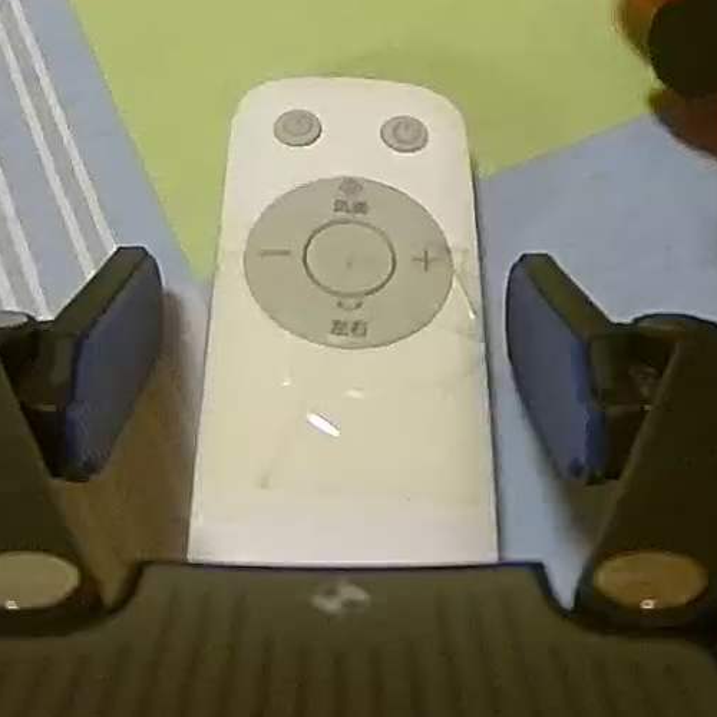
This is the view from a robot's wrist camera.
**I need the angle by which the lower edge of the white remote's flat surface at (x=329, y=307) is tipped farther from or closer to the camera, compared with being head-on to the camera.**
Closer to the camera by 31 degrees.

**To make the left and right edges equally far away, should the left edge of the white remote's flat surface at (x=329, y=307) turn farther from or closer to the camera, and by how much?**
Turn it farther from the camera by 3 degrees.

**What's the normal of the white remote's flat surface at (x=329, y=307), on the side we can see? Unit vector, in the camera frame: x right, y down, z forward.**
x=0.07, y=-0.47, z=-0.88

